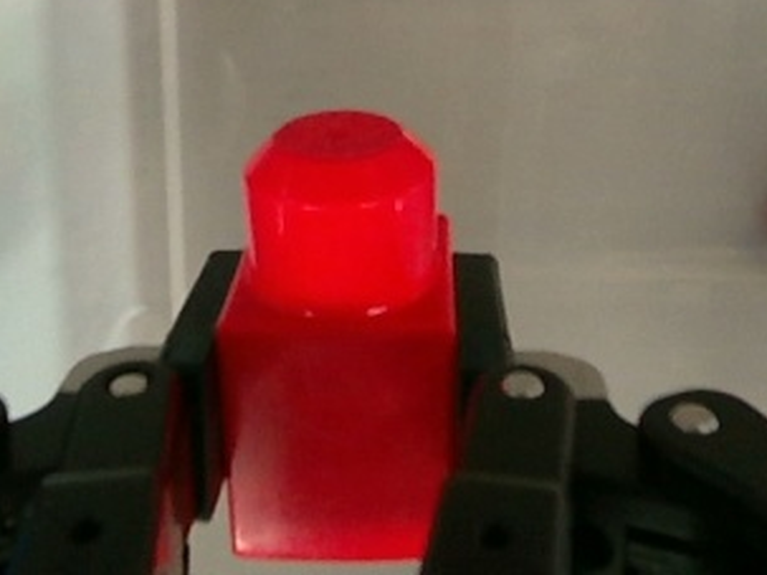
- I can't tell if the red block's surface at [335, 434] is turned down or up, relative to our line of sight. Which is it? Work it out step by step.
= Normal (right, down, forward): (-0.04, 0.45, -0.89)
Result: Down.
